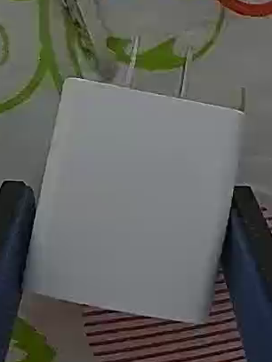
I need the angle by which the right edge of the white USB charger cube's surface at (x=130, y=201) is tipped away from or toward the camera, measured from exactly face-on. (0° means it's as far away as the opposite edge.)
away by 2 degrees

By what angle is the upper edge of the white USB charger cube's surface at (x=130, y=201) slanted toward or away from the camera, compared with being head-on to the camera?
0 degrees

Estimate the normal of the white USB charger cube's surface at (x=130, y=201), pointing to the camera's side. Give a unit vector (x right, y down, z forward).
[0.04, -0.04, -1.00]

